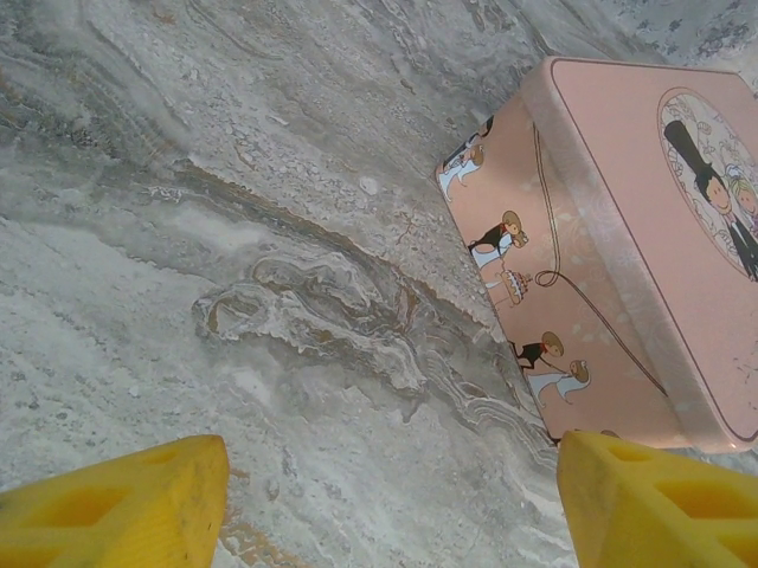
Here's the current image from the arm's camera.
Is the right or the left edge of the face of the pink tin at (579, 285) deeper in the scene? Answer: left
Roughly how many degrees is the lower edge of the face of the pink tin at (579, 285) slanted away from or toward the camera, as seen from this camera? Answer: 18 deg away
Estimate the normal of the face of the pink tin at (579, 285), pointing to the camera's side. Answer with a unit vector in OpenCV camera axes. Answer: [-0.82, 0.25, -0.51]
